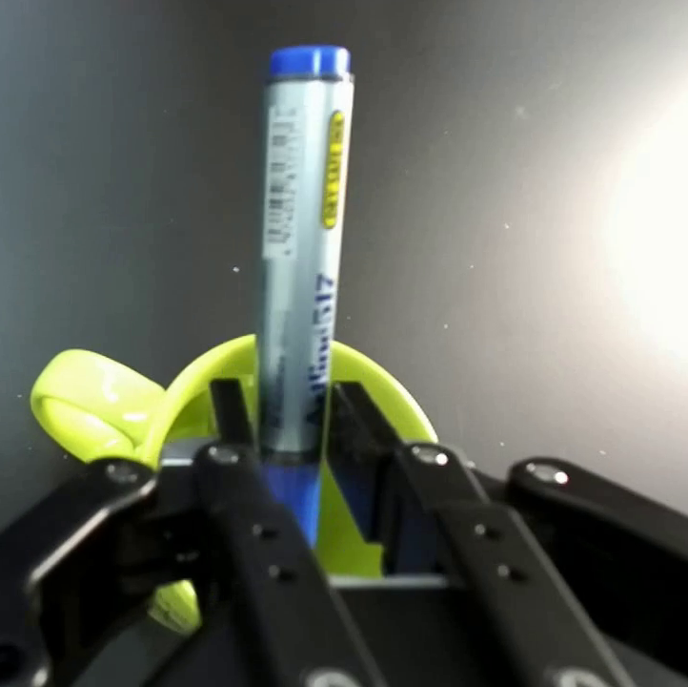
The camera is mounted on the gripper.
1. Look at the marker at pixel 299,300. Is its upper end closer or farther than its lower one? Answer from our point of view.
closer
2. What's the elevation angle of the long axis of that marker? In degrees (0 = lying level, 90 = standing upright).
36°
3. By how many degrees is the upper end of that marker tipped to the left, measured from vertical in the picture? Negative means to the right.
-4
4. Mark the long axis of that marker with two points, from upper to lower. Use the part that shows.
316,45 and 284,541
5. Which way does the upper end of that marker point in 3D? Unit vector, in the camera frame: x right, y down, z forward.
(0.08, -0.96, -0.28)
